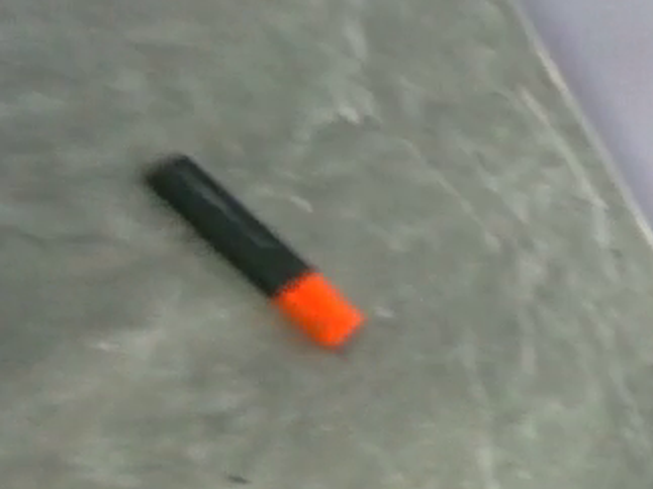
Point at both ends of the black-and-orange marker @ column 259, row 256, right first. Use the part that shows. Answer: column 347, row 339 and column 159, row 162
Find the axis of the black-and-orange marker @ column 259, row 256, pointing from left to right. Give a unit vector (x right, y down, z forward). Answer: x=0.66, y=0.75, z=-0.01
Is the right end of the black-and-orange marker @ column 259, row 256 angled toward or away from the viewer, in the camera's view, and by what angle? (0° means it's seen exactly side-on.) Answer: 2° toward
